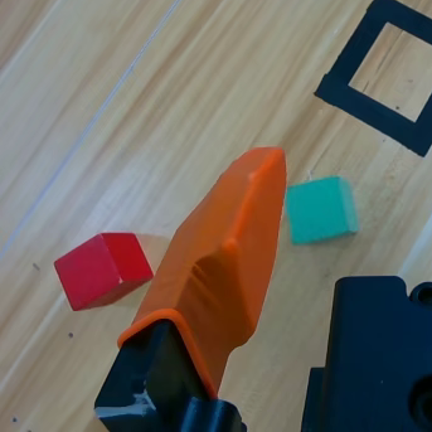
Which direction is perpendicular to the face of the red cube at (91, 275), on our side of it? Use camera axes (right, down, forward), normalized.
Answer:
x=-0.45, y=-0.05, z=-0.89
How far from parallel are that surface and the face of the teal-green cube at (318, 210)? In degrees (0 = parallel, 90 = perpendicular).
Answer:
2°.
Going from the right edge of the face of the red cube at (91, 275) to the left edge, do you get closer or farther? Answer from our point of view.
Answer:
Farther.
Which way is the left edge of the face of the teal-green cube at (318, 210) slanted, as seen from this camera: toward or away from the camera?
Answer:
Away from the camera.
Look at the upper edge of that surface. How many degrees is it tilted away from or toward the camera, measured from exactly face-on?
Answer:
Away from the camera by 4°.
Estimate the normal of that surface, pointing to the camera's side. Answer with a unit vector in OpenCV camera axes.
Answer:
x=-0.42, y=-0.06, z=-0.90
